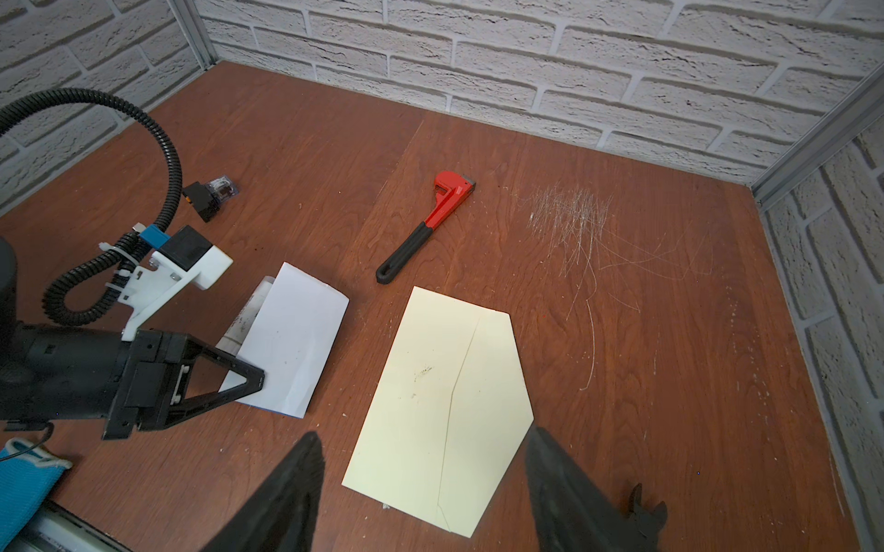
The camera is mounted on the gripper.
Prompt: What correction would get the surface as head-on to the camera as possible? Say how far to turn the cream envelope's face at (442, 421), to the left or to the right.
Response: turn it 4° left

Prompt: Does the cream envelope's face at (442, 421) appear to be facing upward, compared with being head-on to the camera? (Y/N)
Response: Y

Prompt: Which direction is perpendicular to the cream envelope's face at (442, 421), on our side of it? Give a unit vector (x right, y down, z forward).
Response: [0.06, -0.54, -0.84]

